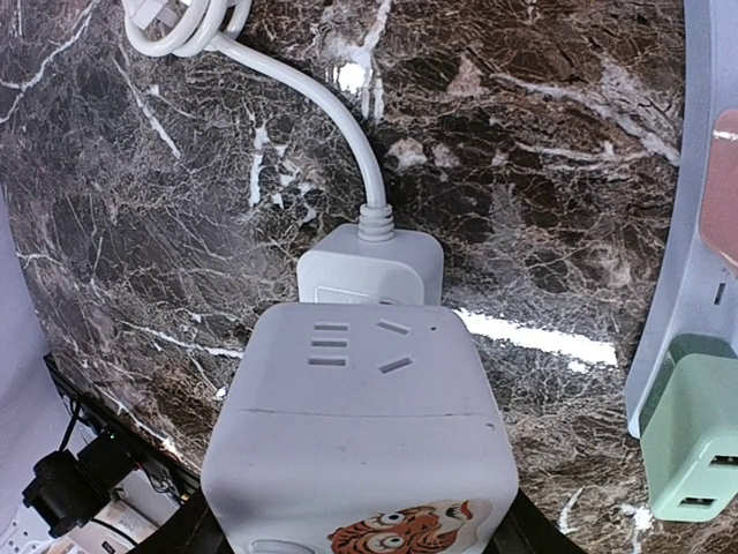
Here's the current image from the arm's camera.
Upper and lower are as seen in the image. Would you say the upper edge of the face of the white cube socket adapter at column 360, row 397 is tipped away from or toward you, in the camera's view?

away from me

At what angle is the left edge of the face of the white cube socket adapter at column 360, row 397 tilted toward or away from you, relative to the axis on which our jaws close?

toward me by 2 deg

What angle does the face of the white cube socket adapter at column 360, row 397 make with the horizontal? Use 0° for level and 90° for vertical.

88 deg

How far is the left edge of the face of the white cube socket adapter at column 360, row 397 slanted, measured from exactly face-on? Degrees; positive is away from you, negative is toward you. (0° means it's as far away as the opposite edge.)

-2

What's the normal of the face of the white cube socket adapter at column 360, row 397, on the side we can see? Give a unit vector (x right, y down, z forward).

x=0.03, y=-0.88, z=-0.47

